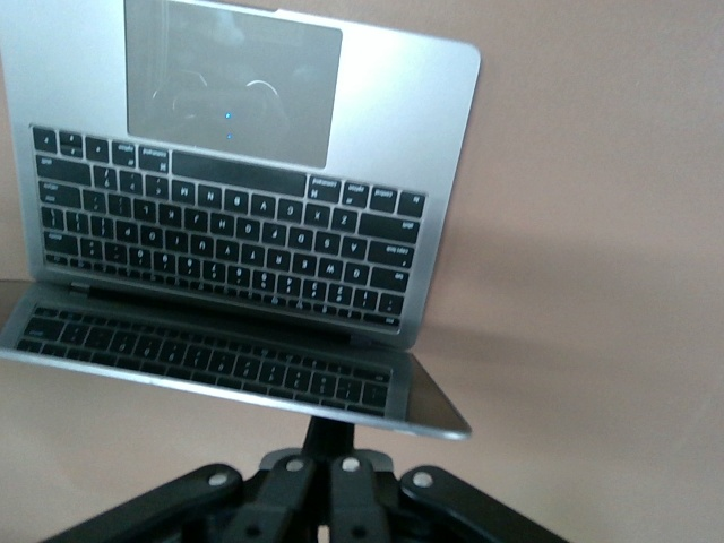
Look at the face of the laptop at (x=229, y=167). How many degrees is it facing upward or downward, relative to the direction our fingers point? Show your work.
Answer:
Normal (right, down, forward): (-0.09, 0.33, -0.94)
Fingers: (0.00, -0.11, 0.99)
Result: 13 degrees downward.
